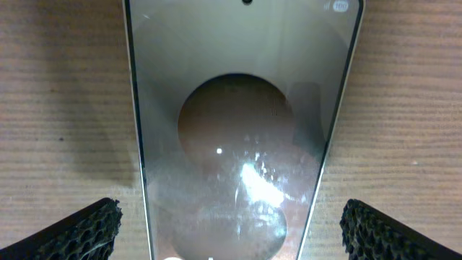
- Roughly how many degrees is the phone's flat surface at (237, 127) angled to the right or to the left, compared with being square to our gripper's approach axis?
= To the right by 4 degrees
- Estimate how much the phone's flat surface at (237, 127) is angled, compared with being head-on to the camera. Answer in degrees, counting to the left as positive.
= -5
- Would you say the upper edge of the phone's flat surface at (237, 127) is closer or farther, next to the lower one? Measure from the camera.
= Closer
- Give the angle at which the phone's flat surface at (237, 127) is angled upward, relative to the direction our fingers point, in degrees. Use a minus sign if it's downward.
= 4
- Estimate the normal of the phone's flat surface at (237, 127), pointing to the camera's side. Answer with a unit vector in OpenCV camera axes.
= [0.05, 0.38, -0.92]
